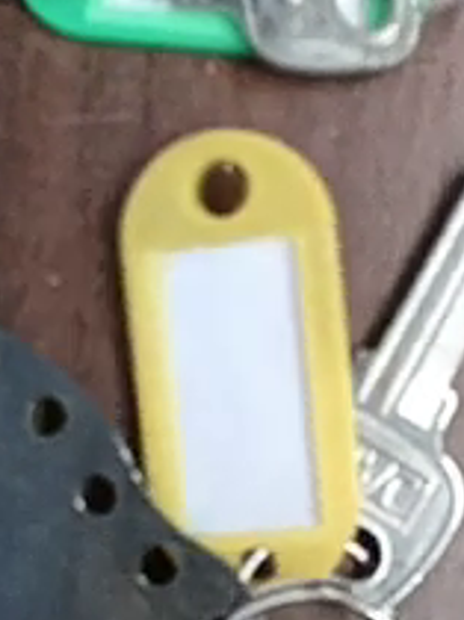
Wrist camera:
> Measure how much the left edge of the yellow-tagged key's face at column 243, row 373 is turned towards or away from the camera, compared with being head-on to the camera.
towards by 1°
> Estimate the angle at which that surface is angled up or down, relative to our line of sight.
0°
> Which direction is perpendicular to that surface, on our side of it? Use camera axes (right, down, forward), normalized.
(0.01, -0.07, -1.00)
